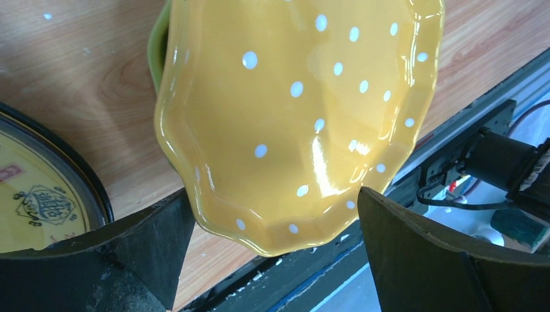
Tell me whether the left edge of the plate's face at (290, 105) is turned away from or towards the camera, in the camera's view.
towards the camera
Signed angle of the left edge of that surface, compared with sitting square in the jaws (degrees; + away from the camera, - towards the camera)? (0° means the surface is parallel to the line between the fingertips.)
-35
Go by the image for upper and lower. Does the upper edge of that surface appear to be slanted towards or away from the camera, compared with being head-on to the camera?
towards the camera
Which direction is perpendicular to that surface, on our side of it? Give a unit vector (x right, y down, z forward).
(0.56, 0.34, -0.75)
